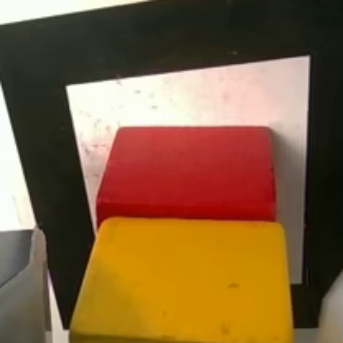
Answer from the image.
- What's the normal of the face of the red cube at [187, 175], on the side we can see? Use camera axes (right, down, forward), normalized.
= [-0.01, -0.88, -0.48]
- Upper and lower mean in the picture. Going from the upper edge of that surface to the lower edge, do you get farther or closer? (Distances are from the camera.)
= closer
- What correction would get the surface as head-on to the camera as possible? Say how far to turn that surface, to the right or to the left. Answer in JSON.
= {"turn": "left", "degrees": 1}
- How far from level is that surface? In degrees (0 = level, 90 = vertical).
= 90°
